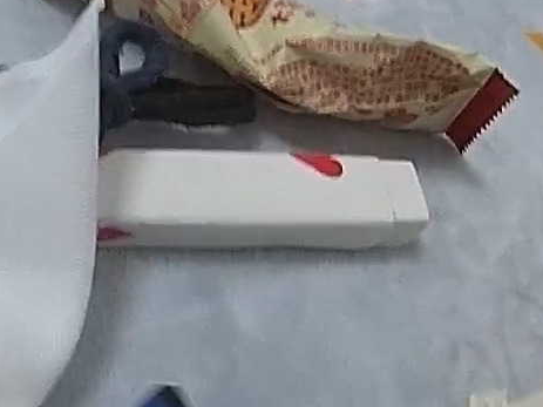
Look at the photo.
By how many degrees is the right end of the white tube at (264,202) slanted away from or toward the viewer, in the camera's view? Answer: 25 deg away from the viewer
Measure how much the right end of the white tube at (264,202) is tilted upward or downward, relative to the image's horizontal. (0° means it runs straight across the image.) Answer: 2 deg downward
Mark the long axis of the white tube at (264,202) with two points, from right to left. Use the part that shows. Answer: (429,209) and (97,196)
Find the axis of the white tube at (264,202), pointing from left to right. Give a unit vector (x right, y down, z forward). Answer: (0.91, 0.03, 0.41)
